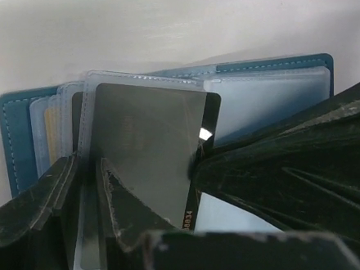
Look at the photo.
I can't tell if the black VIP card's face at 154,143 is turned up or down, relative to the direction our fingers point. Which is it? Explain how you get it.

Normal (right, down, forward): [0.43, 0.27, -0.86]
Fingers: [-0.13, -0.79, 0.59]
Result: Up.

